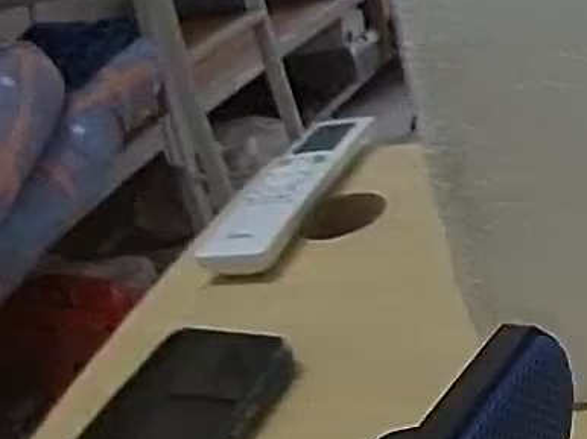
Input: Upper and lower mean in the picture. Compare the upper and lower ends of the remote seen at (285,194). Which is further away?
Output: The upper end.
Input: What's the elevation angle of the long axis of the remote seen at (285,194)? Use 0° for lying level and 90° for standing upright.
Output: 1 degree.
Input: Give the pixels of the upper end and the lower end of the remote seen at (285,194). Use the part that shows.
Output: (367,111) and (207,279)
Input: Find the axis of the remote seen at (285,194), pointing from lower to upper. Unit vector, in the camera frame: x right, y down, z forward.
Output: (0.45, -0.46, 0.77)
